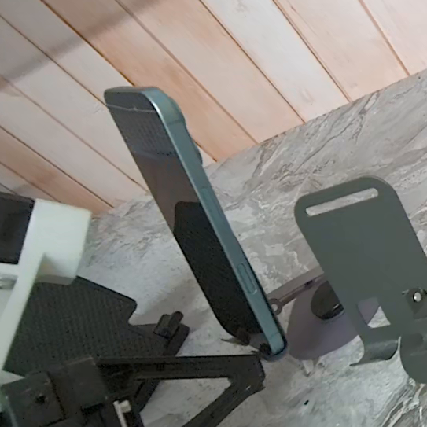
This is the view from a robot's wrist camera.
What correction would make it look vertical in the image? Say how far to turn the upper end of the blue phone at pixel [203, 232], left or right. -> turn it right by 27°
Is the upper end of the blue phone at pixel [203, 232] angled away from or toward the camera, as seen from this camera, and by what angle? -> toward the camera by 14°
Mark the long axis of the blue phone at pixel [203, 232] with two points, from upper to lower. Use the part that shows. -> [129, 84] and [269, 361]
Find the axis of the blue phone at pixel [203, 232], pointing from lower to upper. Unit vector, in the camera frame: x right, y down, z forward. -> (-0.38, -0.90, -0.22)
